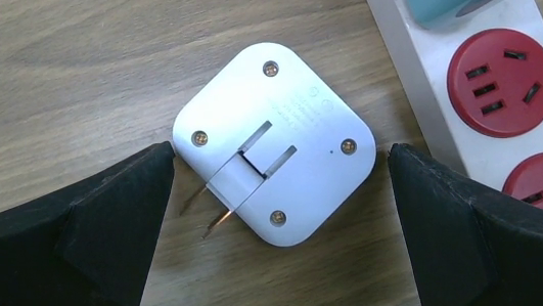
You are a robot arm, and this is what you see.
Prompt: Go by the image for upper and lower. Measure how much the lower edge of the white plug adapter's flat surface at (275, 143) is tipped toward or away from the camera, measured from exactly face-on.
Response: 1 degree away.

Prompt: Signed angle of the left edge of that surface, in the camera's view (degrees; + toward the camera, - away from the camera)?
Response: -1

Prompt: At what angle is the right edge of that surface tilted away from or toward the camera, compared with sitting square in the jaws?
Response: 2 degrees away.

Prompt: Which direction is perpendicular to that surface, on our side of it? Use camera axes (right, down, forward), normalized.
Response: [-0.03, 0.04, -1.00]

